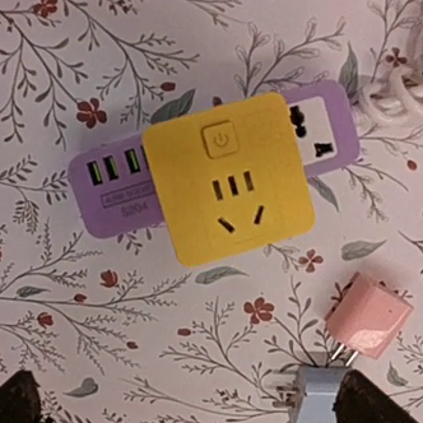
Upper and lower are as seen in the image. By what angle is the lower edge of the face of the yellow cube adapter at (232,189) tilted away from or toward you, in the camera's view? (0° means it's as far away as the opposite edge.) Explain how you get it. Normal (right, down, forward): (0.06, 0.17, -0.98)
Result: Away by 7 deg
